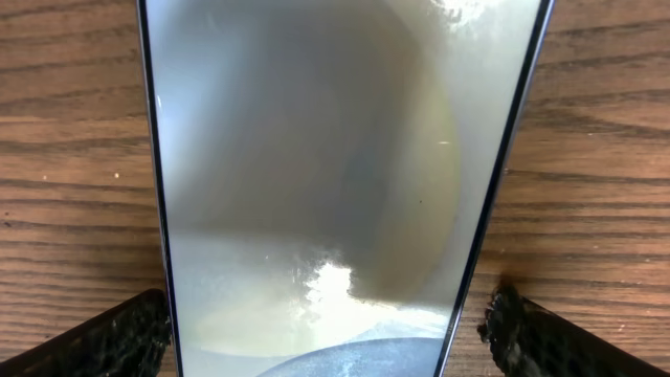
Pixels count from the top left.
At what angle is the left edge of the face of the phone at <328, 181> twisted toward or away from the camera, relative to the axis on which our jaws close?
Away from the camera by 1 degree.
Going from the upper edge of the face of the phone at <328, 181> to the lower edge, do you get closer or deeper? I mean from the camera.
Deeper.
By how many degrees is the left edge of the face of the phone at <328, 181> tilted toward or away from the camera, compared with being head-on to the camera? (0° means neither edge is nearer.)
Away from the camera by 2 degrees.
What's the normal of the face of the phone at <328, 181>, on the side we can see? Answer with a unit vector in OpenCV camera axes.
[-0.02, 0.35, -0.94]
